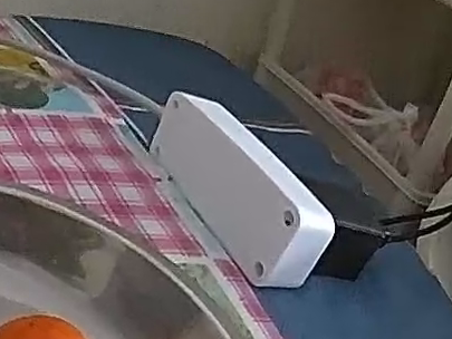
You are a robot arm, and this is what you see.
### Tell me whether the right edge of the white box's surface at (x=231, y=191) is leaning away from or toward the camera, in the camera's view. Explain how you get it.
Normal (right, down, forward): x=-0.70, y=-0.12, z=-0.70
Result: Toward.

